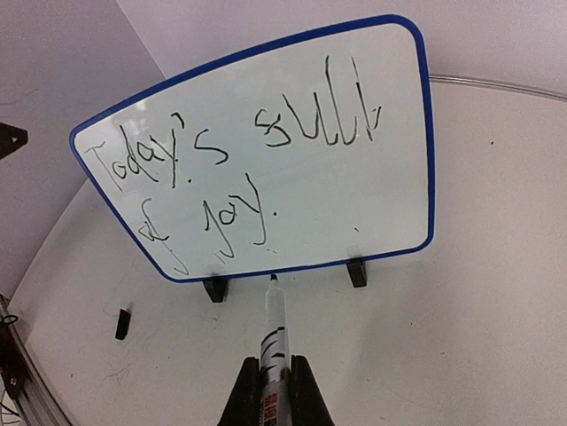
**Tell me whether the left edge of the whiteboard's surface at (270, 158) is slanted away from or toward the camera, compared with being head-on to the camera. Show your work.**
Normal (right, down, forward): x=-0.09, y=0.65, z=-0.75
Result: Away from the camera.

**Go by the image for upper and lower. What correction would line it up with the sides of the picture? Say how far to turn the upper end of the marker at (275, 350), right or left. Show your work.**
Ends: upper (276, 274); lower (275, 425)
Result: 0 deg.

